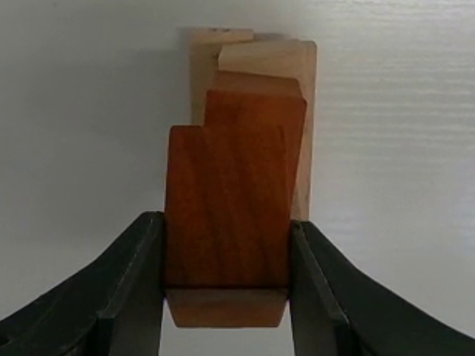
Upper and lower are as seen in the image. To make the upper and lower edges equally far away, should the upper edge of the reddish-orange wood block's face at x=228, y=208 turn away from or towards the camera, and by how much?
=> turn it towards the camera by 13 degrees
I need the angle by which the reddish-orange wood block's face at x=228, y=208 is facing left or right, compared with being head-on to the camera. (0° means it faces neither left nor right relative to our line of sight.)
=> right by 1 degree
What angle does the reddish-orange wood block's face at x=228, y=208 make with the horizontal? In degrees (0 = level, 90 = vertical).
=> 37 degrees
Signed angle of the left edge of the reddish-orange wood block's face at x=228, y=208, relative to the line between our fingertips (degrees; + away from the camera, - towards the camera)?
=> -1
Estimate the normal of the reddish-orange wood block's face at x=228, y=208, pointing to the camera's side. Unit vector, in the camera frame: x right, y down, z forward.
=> [0.03, -0.27, -0.96]
